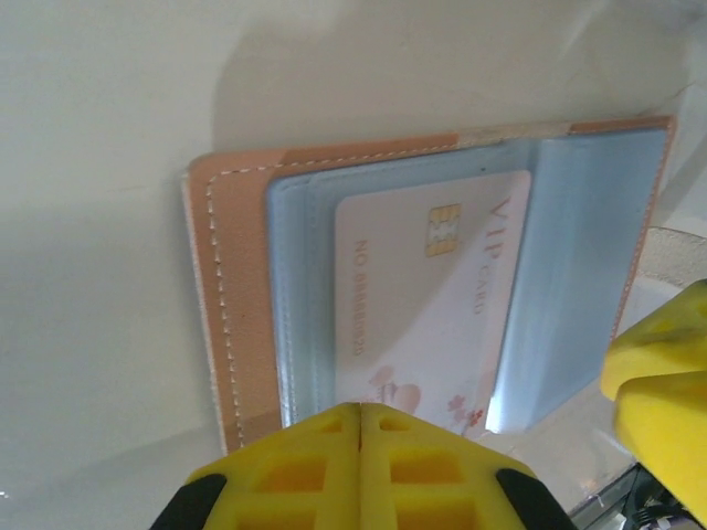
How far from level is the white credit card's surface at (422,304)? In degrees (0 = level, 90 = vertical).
1°

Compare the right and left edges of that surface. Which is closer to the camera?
left

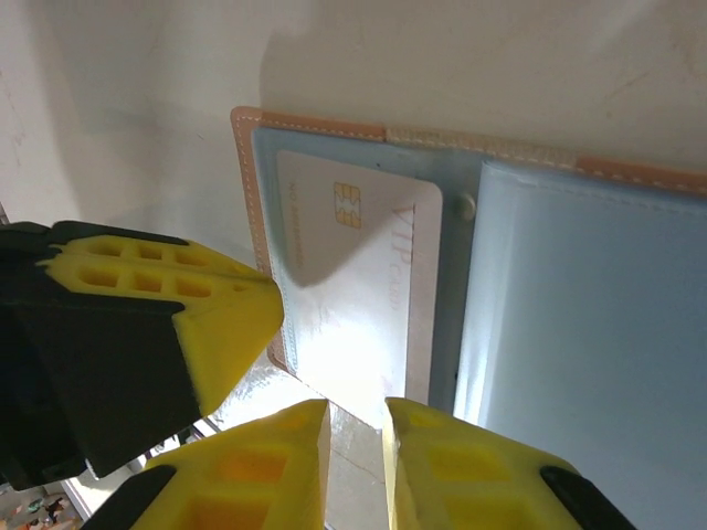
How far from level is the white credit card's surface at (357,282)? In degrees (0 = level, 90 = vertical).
2°

